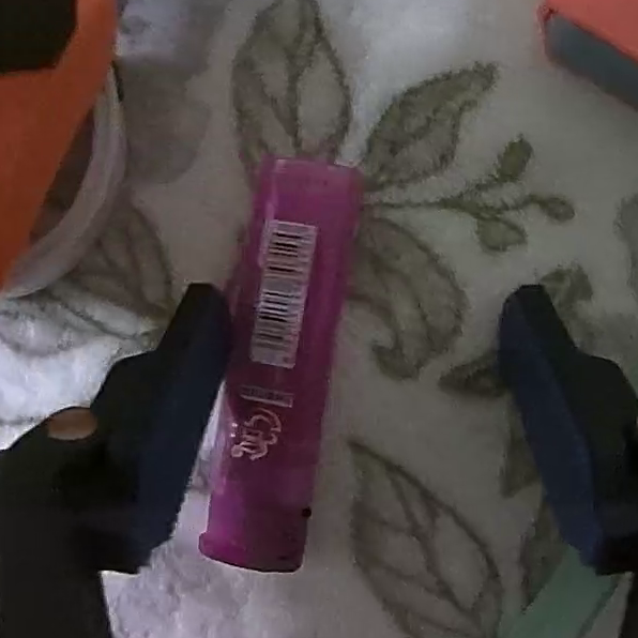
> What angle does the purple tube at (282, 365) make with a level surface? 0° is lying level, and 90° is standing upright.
2 degrees
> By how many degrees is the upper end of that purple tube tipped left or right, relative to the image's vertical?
8 degrees right
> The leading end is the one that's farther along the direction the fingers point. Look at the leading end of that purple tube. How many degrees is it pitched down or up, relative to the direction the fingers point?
59 degrees up
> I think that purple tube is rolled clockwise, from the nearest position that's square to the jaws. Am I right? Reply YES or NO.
YES
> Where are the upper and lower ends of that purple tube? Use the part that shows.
(312, 157) and (255, 571)
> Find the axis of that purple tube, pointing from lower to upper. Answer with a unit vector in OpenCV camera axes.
[0.14, -0.99, -0.01]
